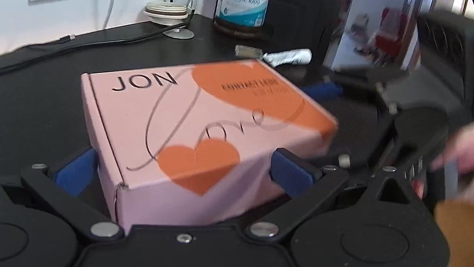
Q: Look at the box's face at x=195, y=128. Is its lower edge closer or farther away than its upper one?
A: Closer.
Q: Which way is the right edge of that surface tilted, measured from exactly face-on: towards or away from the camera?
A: Away from the camera.
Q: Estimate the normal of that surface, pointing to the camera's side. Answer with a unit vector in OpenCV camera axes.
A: [0.25, -0.75, -0.61]
